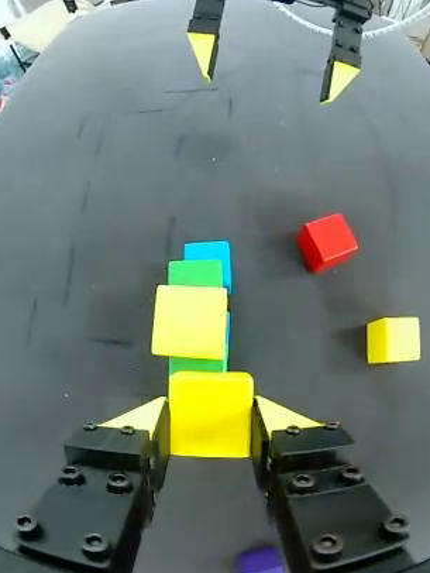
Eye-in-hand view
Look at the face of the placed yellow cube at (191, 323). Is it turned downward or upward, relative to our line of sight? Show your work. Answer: Normal (right, down, forward): [-0.03, -0.27, -0.96]
Result: up
